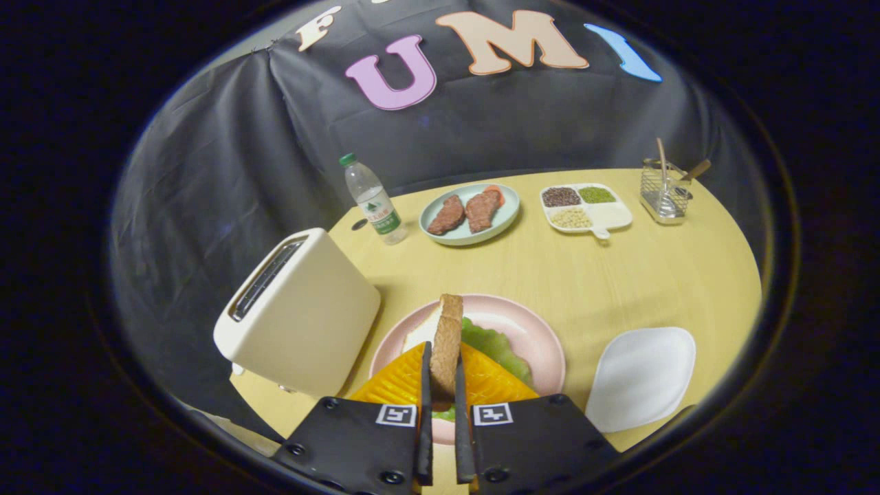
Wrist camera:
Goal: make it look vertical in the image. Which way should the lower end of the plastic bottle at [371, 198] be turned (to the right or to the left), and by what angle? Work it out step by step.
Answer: Ends: lower [398, 241]; upper [347, 154]
Result: Turn it left by 30°
